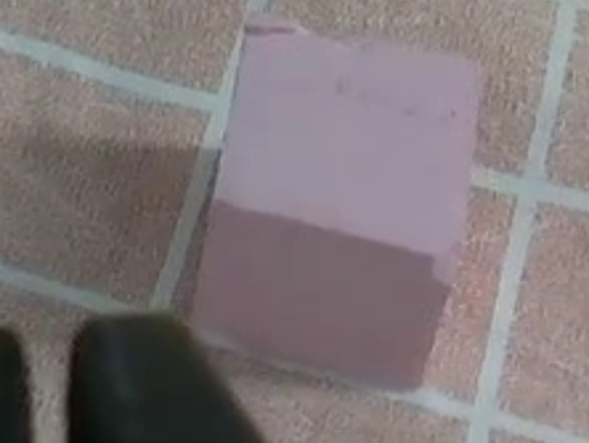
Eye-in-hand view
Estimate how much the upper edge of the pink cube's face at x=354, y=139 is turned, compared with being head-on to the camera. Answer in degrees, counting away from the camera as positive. 36
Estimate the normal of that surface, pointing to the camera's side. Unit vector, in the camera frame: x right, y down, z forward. (0.13, -0.55, -0.83)
